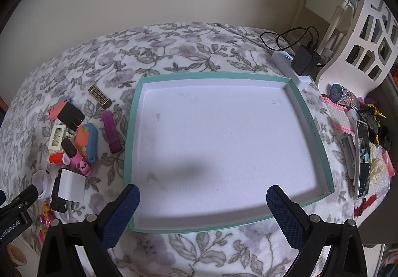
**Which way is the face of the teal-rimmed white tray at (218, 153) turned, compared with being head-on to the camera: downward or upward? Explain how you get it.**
Normal (right, down, forward): (0.03, -0.43, -0.90)
Result: Up

